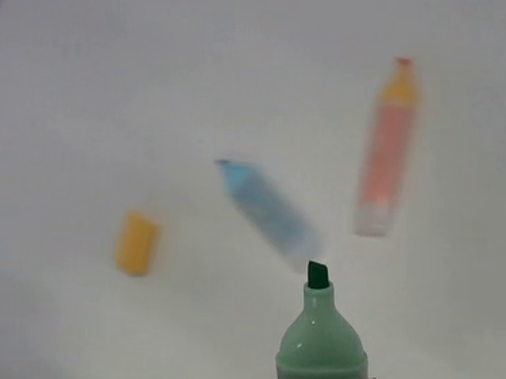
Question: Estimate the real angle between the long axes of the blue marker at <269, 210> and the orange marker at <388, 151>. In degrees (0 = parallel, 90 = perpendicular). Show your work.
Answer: Ends: upper <222, 158>; lower <313, 259>
Axis, lower to upper (right, down, forward): (-0.56, -0.60, 0.57)
Other ends: upper <409, 59>; lower <369, 235>
Other axis, lower to upper: (0.23, -0.96, 0.17)
Result: 57 degrees.

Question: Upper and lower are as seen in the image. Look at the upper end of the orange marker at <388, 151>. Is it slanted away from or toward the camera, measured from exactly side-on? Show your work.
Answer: Ends: upper <409, 59>; lower <369, 235>
Axis, lower to upper (right, down, forward): (0.23, -0.96, 0.17)
Result: Away.

